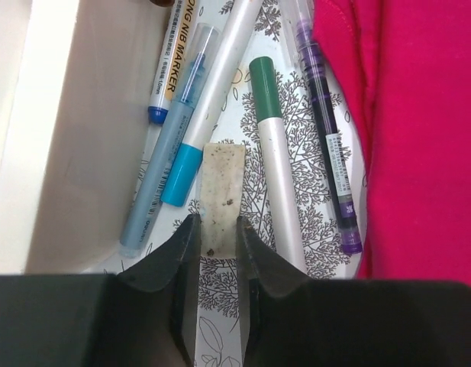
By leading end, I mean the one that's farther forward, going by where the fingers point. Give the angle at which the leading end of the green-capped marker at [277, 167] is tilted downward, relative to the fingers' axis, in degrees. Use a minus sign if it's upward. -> -39
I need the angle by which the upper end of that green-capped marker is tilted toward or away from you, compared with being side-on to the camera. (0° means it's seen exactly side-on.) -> 3 degrees away from me
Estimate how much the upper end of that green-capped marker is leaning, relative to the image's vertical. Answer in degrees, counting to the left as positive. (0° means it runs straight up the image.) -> 9
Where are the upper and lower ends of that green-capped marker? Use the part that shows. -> [260, 57] and [294, 274]
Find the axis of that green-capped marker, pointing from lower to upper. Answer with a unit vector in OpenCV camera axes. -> (-0.15, -0.99, 0.02)
